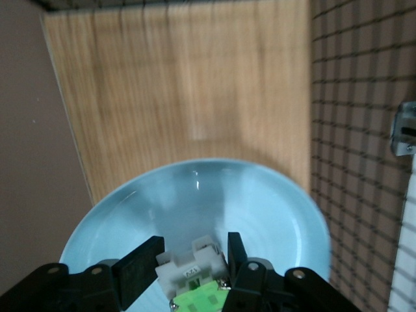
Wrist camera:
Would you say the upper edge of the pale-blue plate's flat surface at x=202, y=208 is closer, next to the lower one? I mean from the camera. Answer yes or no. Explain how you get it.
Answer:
Normal (right, down, forward): (0.15, 0.33, -0.93)
Result: yes
